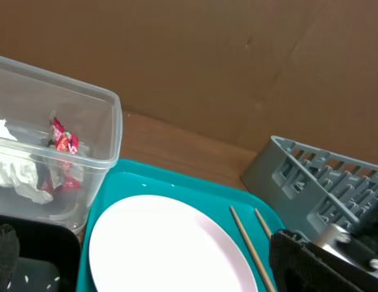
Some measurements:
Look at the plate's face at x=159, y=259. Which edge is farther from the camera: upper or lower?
upper
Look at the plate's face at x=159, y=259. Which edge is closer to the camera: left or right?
left
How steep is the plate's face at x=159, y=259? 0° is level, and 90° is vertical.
3°
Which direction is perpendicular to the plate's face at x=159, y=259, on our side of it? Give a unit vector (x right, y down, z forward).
(0.43, -0.79, -0.43)
